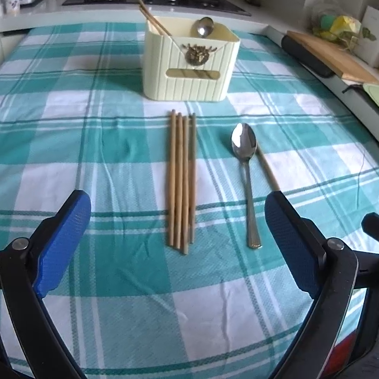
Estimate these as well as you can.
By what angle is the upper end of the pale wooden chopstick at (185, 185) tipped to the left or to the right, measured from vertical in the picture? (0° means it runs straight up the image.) 0°.
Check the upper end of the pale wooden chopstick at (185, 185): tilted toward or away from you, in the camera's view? Away.
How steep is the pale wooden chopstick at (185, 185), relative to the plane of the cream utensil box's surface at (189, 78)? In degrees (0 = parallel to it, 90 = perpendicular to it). 80°.
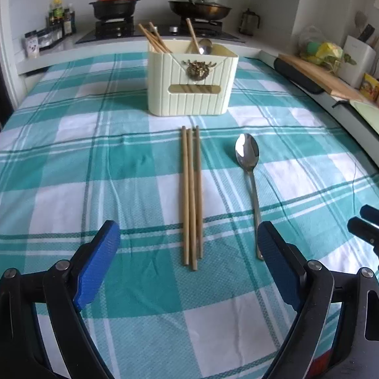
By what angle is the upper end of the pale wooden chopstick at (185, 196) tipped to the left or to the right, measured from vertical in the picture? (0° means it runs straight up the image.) Left by 1°.
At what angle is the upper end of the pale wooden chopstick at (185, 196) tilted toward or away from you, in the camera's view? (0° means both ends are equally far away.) Away by 40°.
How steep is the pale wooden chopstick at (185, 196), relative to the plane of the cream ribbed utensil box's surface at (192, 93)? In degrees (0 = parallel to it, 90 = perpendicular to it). 80°.
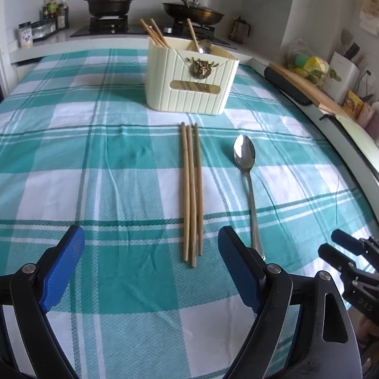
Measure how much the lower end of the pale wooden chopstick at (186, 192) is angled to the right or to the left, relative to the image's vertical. Right by 1°.
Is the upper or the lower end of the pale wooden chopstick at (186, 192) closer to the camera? Lower.
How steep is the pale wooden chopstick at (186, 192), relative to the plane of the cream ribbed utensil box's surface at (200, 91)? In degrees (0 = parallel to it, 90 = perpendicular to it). 80°.
